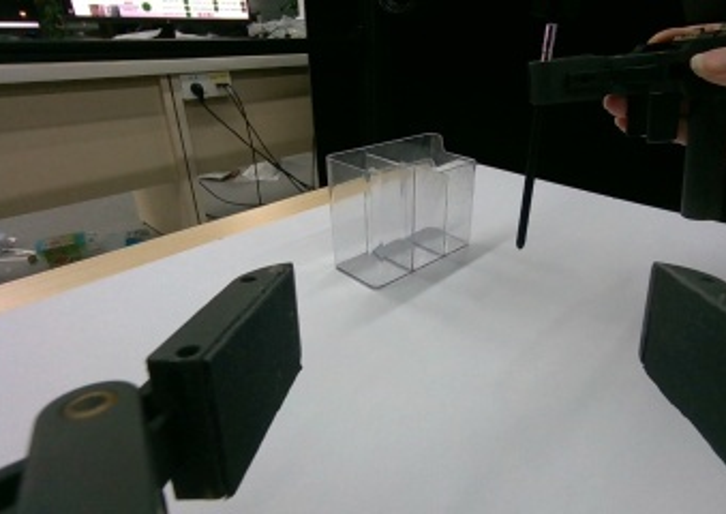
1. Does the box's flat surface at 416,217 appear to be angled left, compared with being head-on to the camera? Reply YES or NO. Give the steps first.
Normal (right, down, forward): (0.63, 0.36, -0.69)
Result: NO
